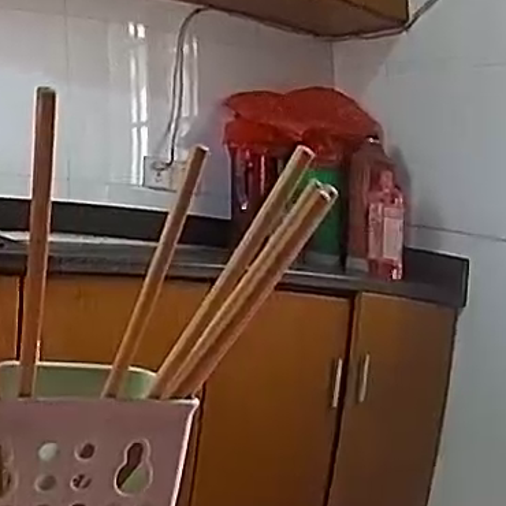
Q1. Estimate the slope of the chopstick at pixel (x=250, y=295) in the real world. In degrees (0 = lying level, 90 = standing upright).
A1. 60 deg.

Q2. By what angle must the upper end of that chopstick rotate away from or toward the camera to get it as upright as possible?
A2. 0 deg.

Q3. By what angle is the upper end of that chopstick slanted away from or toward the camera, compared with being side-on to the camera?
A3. Toward by 3 deg.

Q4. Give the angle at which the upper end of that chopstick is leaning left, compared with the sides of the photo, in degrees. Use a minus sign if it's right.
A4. -35

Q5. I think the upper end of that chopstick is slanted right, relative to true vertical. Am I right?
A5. Yep.

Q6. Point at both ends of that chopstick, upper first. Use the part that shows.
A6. (x=326, y=183) and (x=170, y=406)

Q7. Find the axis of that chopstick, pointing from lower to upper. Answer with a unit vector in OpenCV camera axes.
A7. [0.59, -0.81, -0.01]

